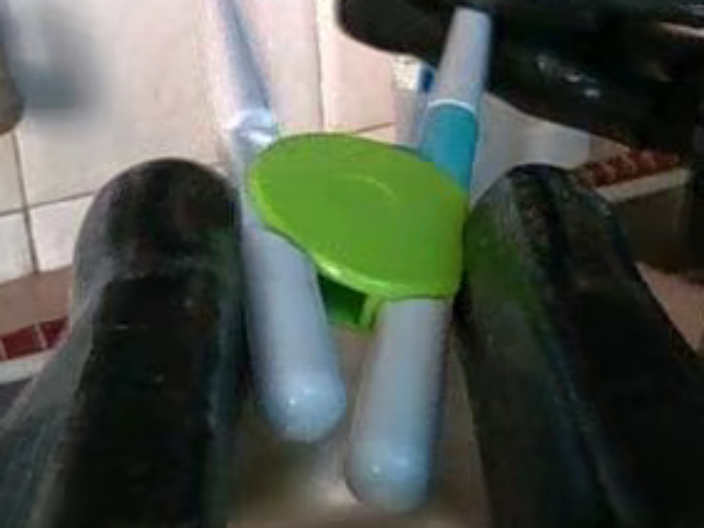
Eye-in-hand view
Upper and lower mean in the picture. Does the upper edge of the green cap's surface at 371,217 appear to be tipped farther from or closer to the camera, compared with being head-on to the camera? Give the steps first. Normal (right, down, forward): x=0.23, y=-0.72, z=-0.65
Result: Farther.
